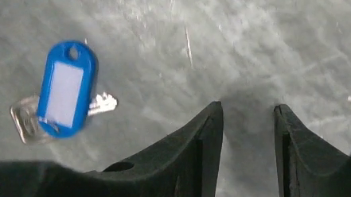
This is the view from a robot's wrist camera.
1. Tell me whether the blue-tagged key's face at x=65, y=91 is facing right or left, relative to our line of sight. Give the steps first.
Normal (right, down, forward): [-0.26, 0.30, -0.92]
Result: left
